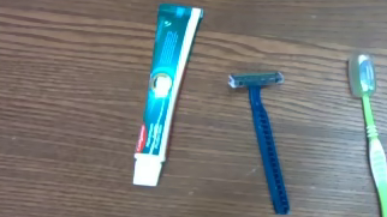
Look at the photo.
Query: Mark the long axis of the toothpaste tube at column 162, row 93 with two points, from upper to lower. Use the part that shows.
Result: column 182, row 3 and column 142, row 185
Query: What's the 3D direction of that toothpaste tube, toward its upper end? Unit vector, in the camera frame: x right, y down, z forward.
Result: (0.19, -0.96, 0.20)
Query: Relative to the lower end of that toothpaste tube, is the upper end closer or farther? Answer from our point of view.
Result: farther
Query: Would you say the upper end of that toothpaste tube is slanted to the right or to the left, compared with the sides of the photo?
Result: right
